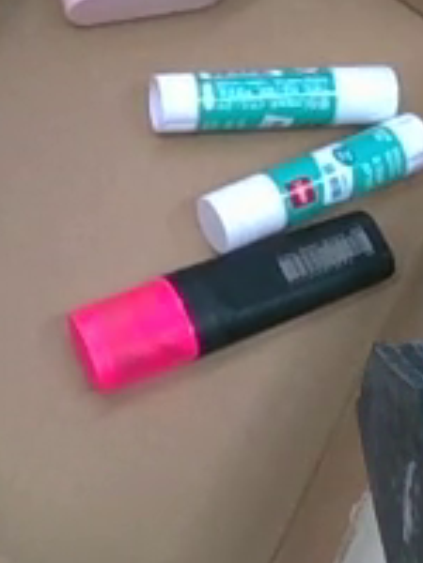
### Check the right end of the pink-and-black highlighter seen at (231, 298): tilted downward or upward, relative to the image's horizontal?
Up

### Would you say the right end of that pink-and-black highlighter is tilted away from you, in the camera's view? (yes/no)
Yes

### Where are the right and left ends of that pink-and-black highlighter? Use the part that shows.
(386, 238) and (79, 358)

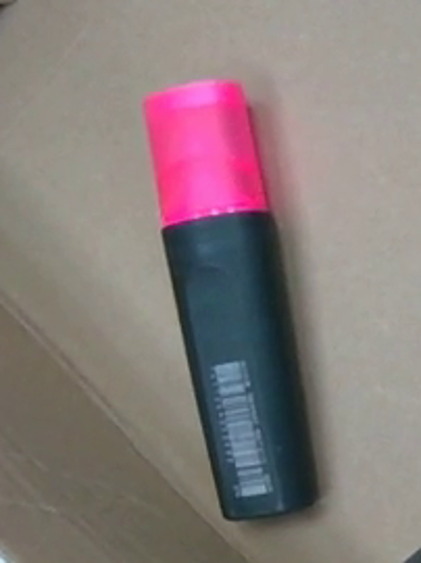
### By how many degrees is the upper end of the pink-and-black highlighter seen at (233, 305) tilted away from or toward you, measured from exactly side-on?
Away by 5°

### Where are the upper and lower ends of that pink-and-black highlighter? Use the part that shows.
(188, 81) and (277, 515)

